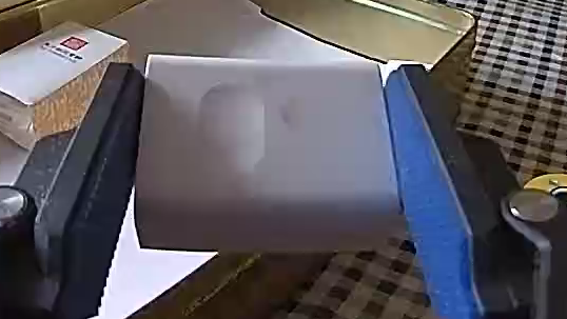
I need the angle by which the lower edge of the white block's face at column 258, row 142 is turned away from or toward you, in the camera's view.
toward me by 26 deg
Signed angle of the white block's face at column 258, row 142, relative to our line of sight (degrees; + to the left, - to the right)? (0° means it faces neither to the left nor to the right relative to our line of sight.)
-4
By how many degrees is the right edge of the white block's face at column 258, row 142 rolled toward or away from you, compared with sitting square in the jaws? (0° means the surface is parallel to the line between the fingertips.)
away from me by 3 deg
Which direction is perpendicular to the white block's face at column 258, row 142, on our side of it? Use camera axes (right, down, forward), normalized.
[0.09, -0.42, -0.90]
